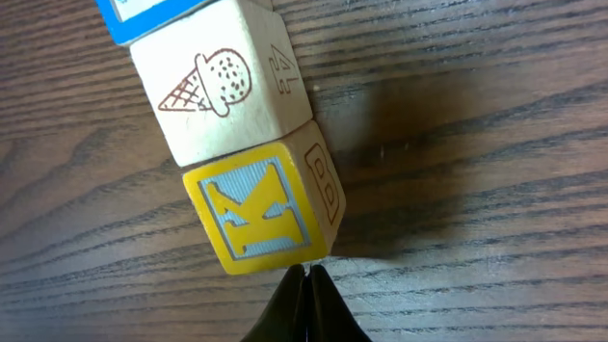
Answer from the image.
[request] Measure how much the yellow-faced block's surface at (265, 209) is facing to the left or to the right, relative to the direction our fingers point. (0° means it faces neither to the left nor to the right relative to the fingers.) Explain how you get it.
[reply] Normal (right, down, forward): x=-0.18, y=0.29, z=-0.94
Fingers: x=0.01, y=-0.43, z=0.90
Result: left by 10 degrees
